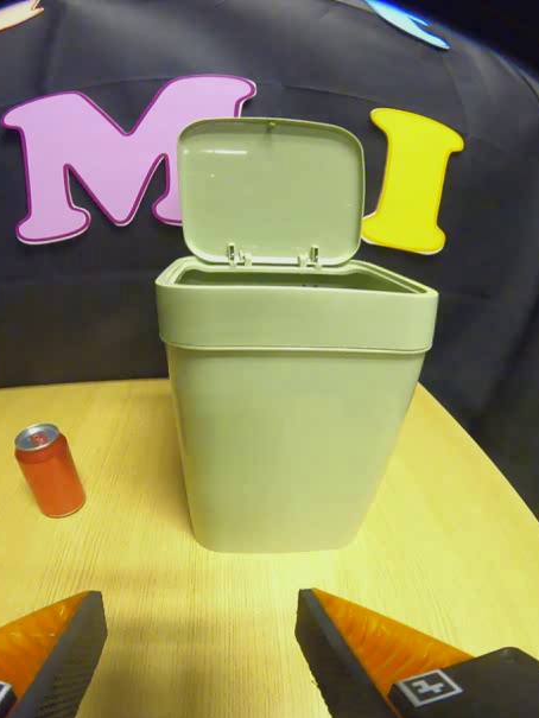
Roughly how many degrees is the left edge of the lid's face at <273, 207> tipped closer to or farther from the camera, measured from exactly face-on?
8° closer
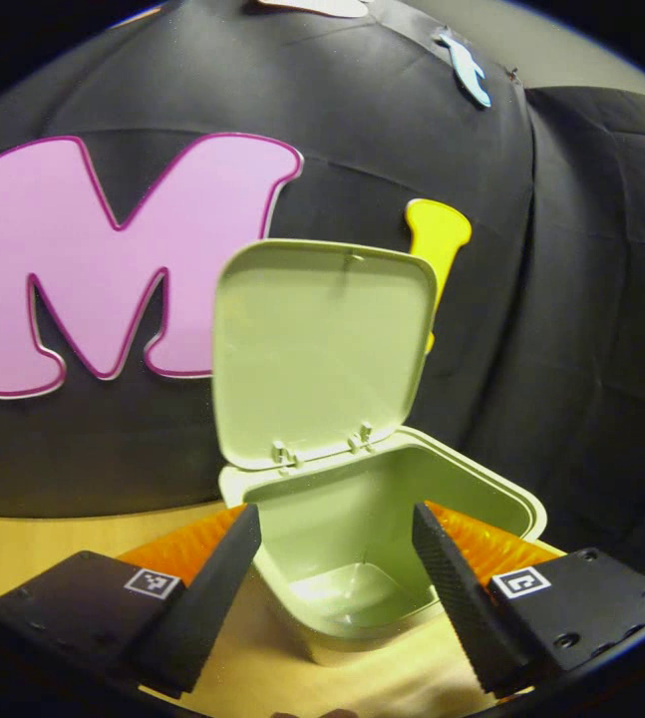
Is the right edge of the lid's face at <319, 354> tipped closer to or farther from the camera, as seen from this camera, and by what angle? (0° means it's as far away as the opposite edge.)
30° farther
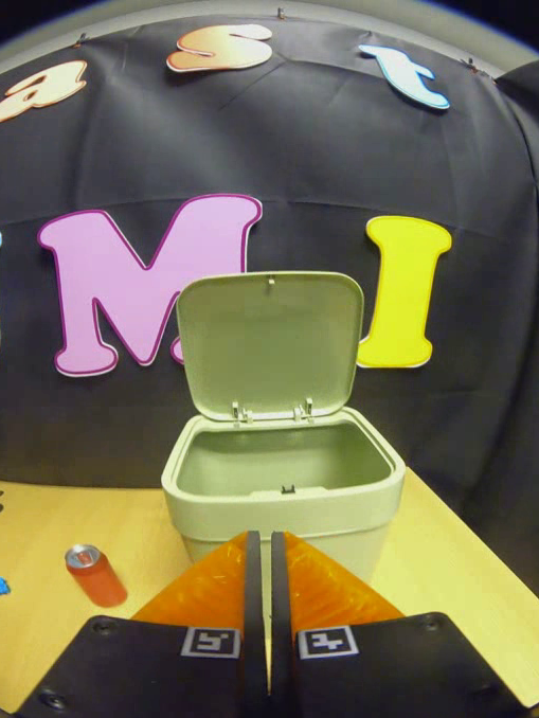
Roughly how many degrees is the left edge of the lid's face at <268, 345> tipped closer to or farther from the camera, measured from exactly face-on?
6° closer
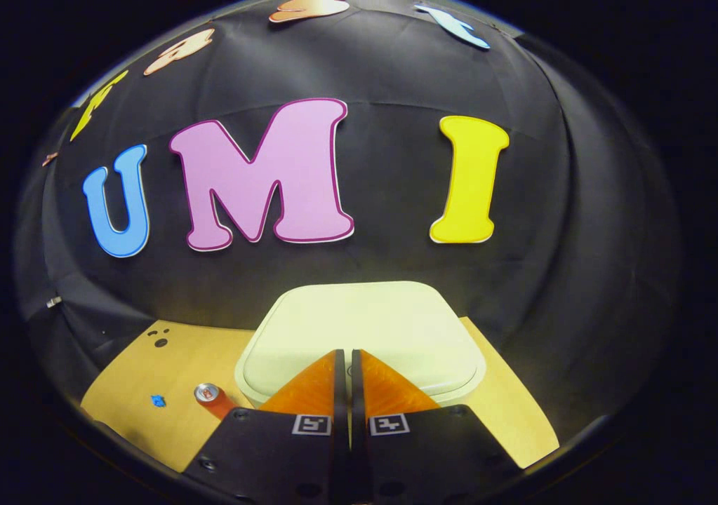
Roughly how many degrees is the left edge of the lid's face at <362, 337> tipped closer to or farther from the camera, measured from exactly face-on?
2° farther
